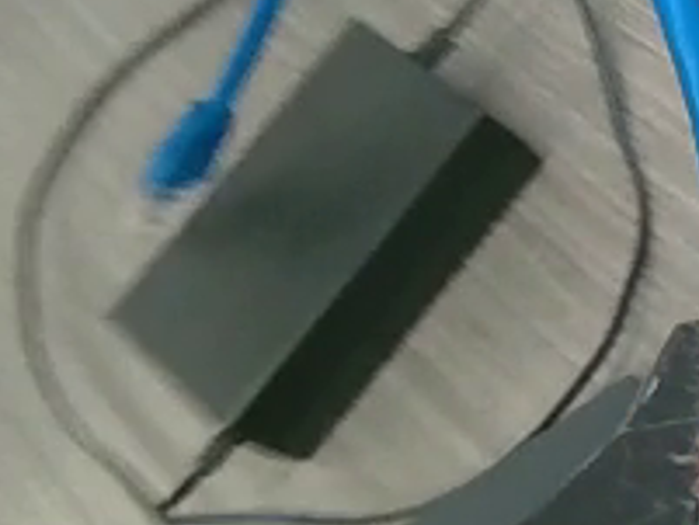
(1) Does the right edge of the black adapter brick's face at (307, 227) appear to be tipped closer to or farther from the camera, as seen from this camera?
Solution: closer to the camera
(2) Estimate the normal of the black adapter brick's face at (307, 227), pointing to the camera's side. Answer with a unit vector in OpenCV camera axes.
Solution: [-0.54, -0.33, -0.78]
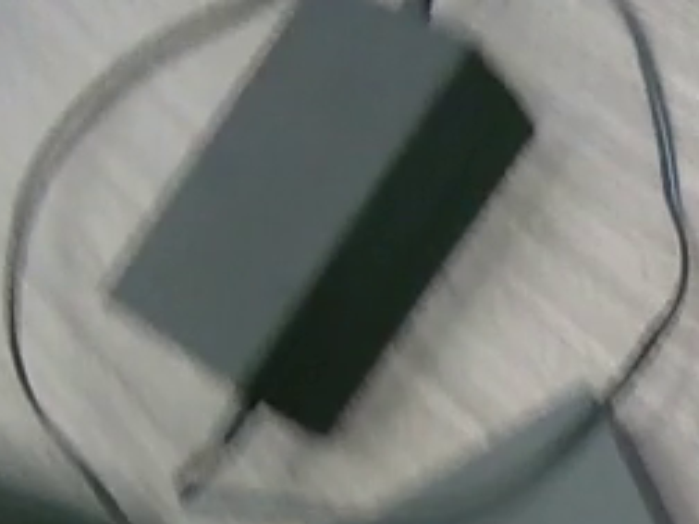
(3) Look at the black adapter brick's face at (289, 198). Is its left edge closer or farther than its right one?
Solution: farther
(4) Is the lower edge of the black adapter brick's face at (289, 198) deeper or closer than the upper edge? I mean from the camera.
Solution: closer
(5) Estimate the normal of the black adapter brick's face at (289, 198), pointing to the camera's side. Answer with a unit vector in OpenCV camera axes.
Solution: [-0.53, -0.46, -0.71]
